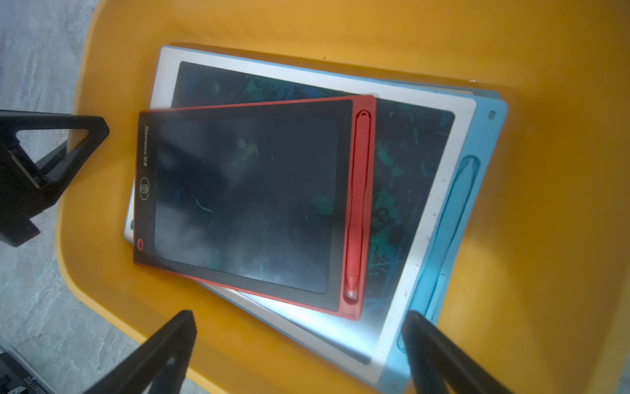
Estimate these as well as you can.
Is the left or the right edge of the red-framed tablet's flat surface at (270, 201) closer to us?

the right edge

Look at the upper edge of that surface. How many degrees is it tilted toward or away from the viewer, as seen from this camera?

5 degrees toward the viewer

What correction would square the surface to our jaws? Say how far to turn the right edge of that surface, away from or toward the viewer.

turn it 17 degrees away from the viewer

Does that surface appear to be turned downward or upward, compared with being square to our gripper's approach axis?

upward

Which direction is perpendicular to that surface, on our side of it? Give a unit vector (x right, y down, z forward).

[-0.24, 0.07, -0.97]

